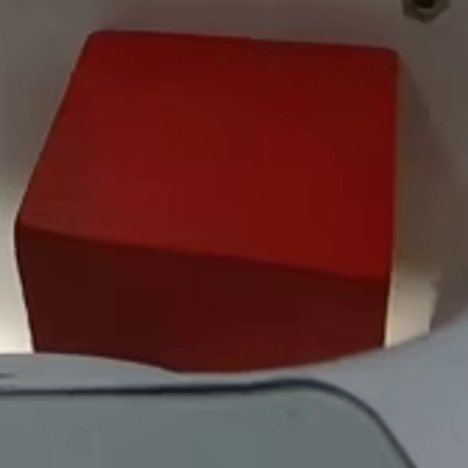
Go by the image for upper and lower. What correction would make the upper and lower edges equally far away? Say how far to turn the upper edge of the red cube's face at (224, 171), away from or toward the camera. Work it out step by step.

Normal (right, down, forward): [0.04, -0.71, -0.70]
Result: turn it 49 degrees toward the camera

